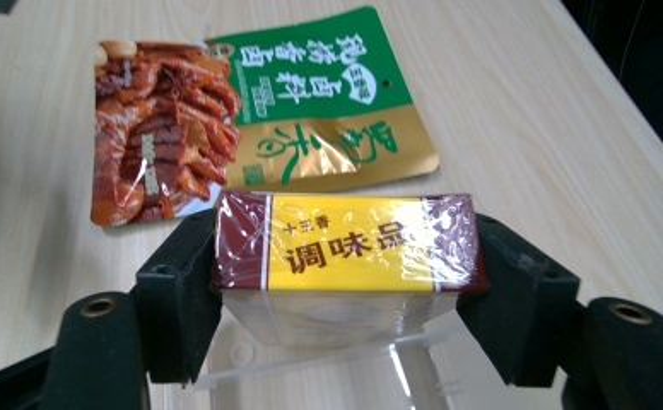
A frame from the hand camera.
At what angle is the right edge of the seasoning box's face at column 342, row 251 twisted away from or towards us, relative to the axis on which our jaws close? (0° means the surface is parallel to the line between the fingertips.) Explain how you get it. Normal (right, down, forward): (0.10, -0.30, -0.95)
Line between the fingertips: (1.00, 0.01, 0.09)
Result: away from us by 1°
